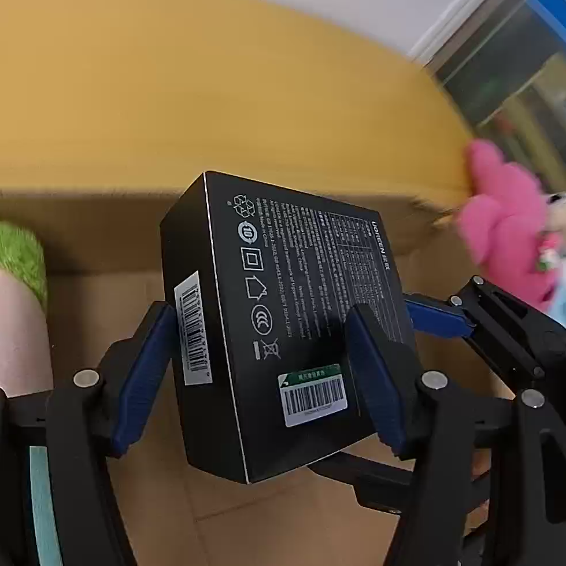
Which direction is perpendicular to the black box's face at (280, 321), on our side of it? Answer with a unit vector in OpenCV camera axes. [0.59, -0.25, -0.77]
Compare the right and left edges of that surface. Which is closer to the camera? left
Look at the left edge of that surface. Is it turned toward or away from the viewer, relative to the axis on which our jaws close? toward
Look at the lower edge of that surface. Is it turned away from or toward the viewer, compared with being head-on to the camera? toward
